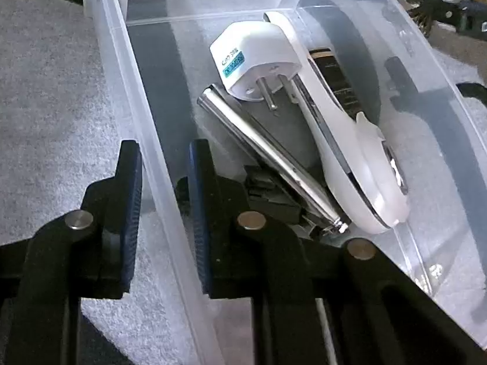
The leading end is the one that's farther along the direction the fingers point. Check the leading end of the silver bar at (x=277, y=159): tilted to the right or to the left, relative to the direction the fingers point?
to the left
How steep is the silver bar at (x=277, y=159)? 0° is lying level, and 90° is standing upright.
1 degree
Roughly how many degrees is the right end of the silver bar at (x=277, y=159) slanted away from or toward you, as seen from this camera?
away from me by 2 degrees
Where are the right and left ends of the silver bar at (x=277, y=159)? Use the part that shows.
(x=348, y=228) and (x=204, y=90)
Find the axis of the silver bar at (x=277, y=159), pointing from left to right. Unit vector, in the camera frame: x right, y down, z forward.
x=0.71, y=0.71, z=0.01
